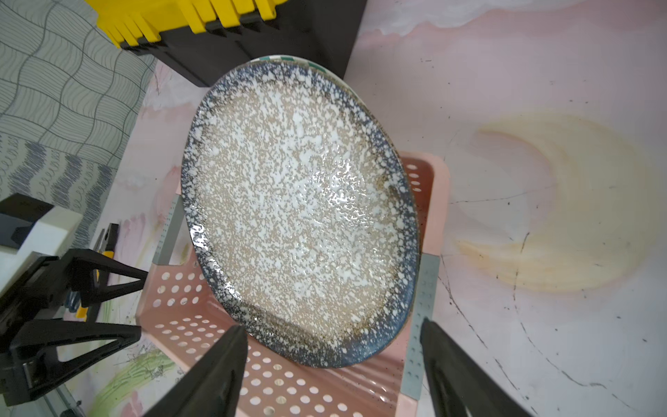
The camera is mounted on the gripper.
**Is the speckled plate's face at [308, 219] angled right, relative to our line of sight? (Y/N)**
N

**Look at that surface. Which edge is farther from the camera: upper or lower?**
the lower edge

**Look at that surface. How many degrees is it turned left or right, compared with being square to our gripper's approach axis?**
30° left

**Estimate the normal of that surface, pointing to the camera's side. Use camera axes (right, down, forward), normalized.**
x=-0.48, y=0.25, z=-0.84

